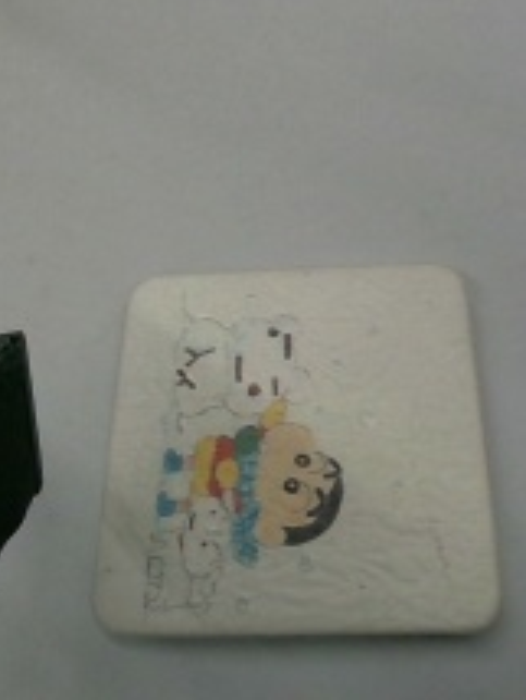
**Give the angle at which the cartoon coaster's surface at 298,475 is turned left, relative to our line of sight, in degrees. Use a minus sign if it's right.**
6

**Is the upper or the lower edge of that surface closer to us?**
Lower

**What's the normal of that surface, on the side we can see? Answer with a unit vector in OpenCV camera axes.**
x=-0.15, y=-0.39, z=-0.91

